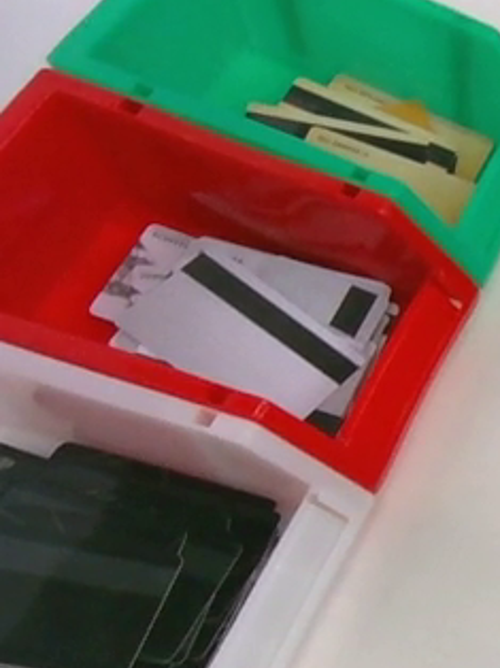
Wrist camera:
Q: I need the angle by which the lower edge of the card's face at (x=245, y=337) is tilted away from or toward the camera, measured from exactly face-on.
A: 23° toward the camera
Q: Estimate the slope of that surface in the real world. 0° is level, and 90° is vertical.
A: 5°
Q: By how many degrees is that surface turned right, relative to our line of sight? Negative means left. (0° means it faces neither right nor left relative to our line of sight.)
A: -12
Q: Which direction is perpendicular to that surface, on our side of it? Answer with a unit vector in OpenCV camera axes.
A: (-0.18, -0.38, -0.91)
